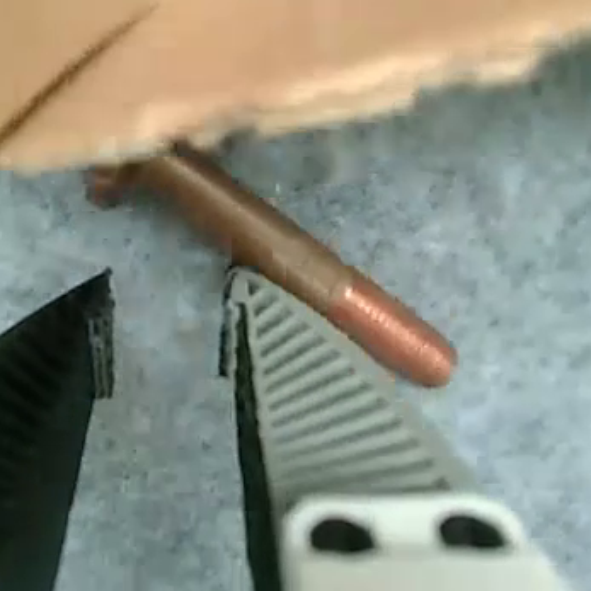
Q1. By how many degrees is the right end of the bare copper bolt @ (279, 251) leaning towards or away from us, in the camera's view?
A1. 17° away from us

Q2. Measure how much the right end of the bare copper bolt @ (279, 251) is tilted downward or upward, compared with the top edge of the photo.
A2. 36° downward

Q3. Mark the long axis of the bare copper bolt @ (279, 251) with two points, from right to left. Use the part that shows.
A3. (450, 377) and (124, 137)

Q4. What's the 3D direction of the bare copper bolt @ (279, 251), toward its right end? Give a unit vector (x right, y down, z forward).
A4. (0.77, 0.56, 0.31)

